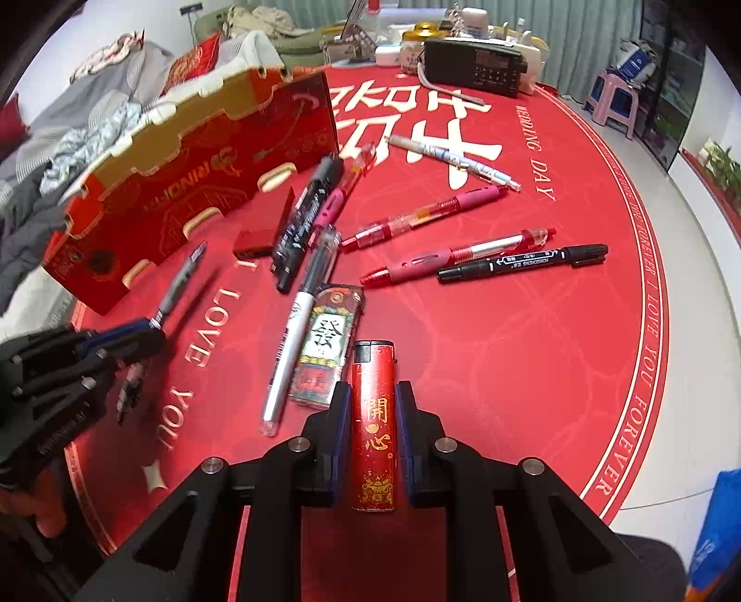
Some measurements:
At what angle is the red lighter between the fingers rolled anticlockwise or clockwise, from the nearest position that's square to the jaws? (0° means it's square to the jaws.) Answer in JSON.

{"direction": "anticlockwise", "degrees": 2}

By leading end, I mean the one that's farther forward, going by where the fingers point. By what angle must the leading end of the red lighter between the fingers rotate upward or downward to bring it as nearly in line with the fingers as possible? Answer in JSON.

{"turn": "down", "degrees": 51}

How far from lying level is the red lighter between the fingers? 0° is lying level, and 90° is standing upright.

4 deg

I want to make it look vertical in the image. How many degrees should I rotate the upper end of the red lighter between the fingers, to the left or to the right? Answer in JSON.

{"turn": "right", "degrees": 1}

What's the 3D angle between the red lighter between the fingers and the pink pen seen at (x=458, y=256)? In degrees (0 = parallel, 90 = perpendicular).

75 deg

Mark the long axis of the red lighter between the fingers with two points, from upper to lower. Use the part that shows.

(x=372, y=340) and (x=375, y=511)

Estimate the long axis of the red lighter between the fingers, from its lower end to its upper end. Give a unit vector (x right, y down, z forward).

[-0.01, -0.89, 0.46]

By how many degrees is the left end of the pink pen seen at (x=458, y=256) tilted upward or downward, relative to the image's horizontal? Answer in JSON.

{"direction": "down", "degrees": 14}

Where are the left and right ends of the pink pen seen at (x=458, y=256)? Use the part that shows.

(x=360, y=282) and (x=556, y=233)

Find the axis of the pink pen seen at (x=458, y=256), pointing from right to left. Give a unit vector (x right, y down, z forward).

[-0.96, 0.28, -0.06]

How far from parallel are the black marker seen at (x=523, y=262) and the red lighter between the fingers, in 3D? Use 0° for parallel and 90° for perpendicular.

82 deg

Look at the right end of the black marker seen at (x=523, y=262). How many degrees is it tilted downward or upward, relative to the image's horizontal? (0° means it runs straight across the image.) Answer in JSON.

{"direction": "up", "degrees": 8}

